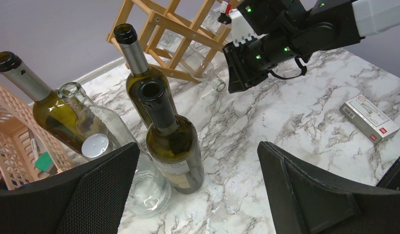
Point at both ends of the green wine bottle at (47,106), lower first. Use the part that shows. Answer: (80,153) and (6,50)
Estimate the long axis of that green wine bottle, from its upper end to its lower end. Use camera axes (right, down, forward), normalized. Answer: (0.05, 0.73, 0.68)
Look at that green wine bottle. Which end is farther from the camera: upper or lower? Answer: lower
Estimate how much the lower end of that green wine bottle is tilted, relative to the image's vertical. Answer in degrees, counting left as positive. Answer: -36
